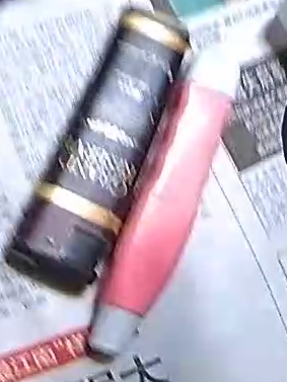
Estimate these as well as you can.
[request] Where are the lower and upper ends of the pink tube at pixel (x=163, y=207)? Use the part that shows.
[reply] (x=99, y=357) and (x=217, y=51)
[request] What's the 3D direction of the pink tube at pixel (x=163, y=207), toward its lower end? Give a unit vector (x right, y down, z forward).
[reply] (-0.33, 0.90, -0.28)
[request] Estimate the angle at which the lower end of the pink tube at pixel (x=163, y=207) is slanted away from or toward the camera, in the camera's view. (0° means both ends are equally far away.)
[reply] 17 deg toward.
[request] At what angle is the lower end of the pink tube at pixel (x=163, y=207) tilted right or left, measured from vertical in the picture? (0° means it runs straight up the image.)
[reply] 21 deg left.
